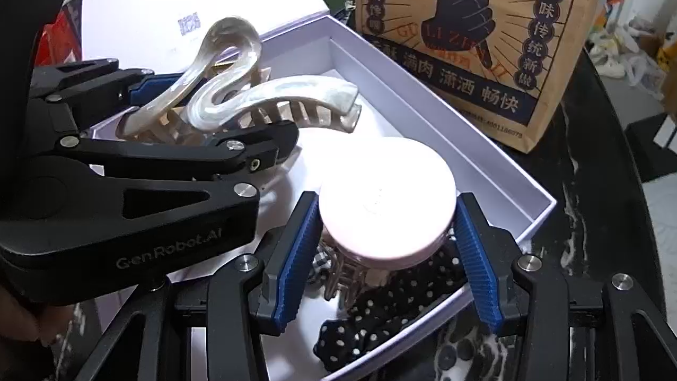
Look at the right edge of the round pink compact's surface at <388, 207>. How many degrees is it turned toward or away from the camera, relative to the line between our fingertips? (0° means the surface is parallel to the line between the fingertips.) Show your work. Normal (right, down, forward): x=-0.21, y=-0.43, z=-0.88
Line between the fingertips: x=0.99, y=0.02, z=-0.15
Result: Toward the camera by 5°
